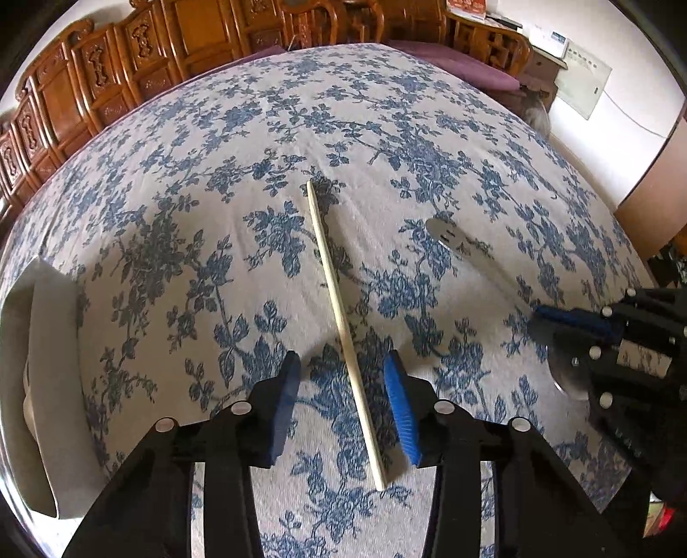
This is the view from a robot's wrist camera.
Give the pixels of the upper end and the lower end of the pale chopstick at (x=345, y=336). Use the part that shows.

(x=307, y=180) and (x=384, y=490)

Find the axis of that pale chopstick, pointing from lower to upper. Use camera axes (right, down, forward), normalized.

(-0.23, -0.86, 0.45)

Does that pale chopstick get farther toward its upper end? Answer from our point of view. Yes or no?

yes

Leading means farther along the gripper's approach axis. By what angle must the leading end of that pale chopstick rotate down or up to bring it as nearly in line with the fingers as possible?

turn it 50 degrees down

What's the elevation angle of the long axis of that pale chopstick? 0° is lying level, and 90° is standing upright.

0 degrees

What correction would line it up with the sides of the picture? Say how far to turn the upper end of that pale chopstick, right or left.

turn it 14 degrees right

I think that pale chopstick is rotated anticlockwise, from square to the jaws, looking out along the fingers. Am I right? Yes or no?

yes

